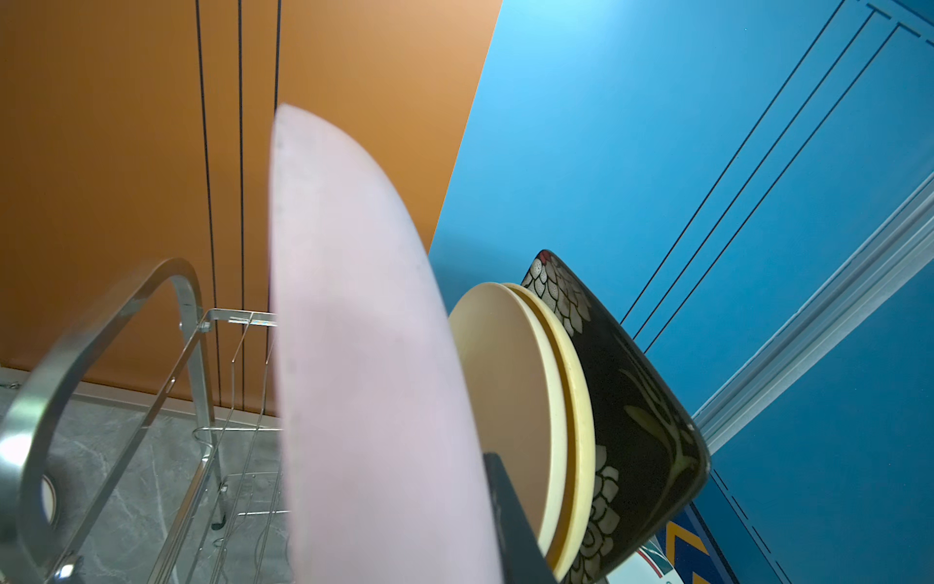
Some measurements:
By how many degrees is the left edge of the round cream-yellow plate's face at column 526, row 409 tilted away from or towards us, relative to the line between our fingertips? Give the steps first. Normal (right, down, forward): [-0.91, -0.19, -0.38]
Line between the fingertips: [1.00, 0.00, 0.04]
Result: 67° away
